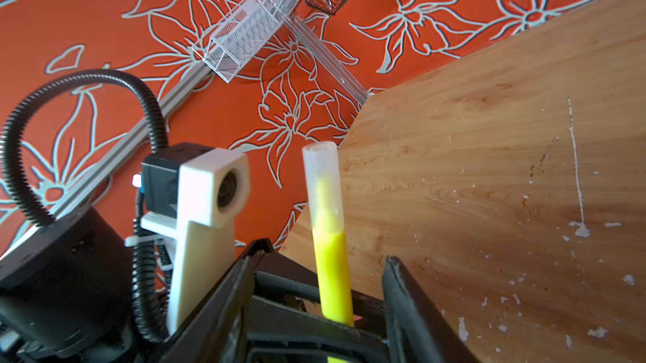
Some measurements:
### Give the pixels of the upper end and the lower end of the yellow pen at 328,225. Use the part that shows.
319,142 and 339,328

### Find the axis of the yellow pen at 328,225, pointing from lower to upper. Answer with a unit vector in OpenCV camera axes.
[-0.11, -0.95, -0.30]

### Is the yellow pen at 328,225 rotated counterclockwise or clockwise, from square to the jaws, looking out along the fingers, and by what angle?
CCW by 7°

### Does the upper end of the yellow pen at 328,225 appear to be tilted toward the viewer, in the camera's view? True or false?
true

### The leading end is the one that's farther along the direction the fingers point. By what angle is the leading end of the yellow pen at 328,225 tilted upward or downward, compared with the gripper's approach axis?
up by 68°

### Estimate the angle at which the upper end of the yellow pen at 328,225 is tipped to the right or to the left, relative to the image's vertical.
left by 6°

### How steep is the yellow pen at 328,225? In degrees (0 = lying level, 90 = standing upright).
49°

